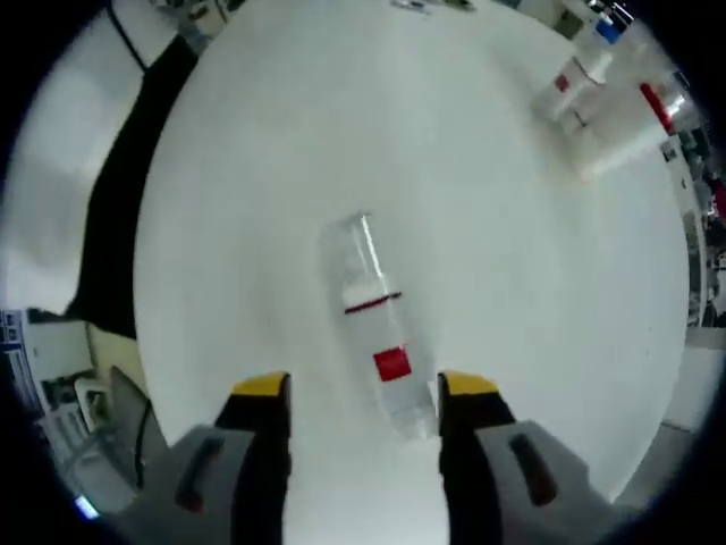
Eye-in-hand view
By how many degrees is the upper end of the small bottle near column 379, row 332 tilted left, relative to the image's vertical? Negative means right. 21
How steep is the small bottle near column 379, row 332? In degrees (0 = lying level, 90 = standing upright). 0°
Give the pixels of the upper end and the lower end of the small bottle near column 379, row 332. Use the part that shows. column 338, row 221 and column 421, row 440
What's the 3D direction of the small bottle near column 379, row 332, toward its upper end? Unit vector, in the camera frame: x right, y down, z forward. x=-0.35, y=-0.93, z=0.07
